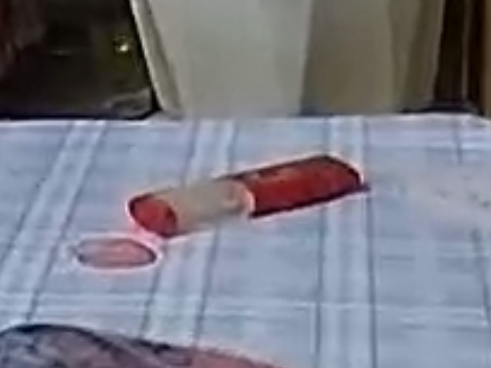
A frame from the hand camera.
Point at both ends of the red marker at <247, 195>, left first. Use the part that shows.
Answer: <130, 221> and <364, 170>
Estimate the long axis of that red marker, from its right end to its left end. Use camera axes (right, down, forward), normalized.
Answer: x=-0.84, y=0.19, z=-0.50
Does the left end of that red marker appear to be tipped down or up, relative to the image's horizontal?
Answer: Down.
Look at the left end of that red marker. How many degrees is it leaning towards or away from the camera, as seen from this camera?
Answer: Towards the camera by 30 degrees.
